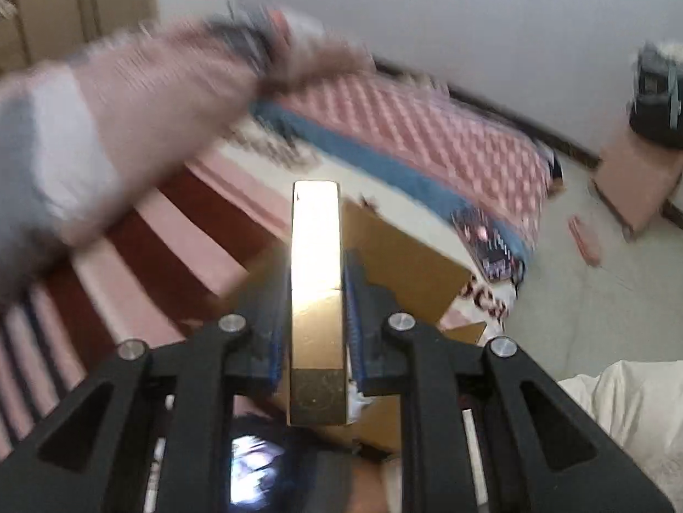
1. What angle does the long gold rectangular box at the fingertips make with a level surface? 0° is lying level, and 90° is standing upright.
14 degrees
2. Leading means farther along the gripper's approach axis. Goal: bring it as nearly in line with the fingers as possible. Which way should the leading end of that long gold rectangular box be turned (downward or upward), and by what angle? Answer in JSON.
{"turn": "down", "degrees": 38}
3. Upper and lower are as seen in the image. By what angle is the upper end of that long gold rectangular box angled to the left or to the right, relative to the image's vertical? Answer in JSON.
{"direction": "none", "degrees": 0}
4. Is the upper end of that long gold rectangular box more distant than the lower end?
yes
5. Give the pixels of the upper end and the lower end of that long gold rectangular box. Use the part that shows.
<317, 180> and <317, 425>
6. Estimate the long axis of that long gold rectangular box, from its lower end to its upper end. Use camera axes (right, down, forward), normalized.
x=-0.04, y=-0.93, z=0.37
